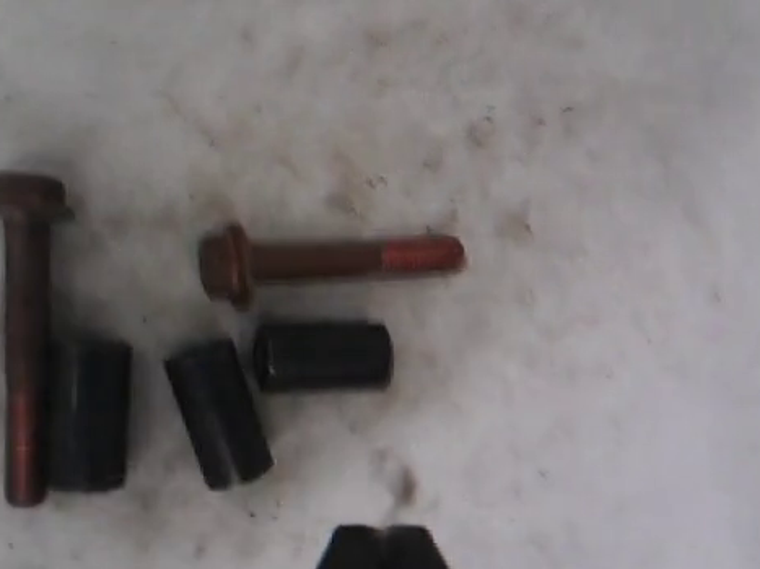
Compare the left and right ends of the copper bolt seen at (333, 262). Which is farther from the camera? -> right
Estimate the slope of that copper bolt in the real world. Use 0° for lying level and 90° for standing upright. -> 6°
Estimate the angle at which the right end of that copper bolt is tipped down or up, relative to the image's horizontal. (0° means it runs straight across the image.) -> 3° up
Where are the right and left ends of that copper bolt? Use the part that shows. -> (464, 254) and (200, 269)
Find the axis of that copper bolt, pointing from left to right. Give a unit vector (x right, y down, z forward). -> [0.88, -0.06, 0.47]
